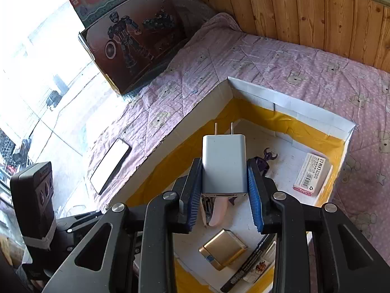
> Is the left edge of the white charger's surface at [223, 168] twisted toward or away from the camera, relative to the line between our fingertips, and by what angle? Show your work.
Normal (right, down, forward): [-0.20, -0.34, -0.92]
Line between the fingertips: [0.99, 0.02, -0.16]
Result: away from the camera by 3°
